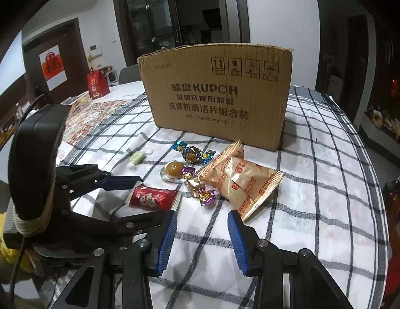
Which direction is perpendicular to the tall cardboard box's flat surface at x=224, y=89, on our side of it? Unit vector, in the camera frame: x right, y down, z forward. x=-0.46, y=0.65, z=-0.61
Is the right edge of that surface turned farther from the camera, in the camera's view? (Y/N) N
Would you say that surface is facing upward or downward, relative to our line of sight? down
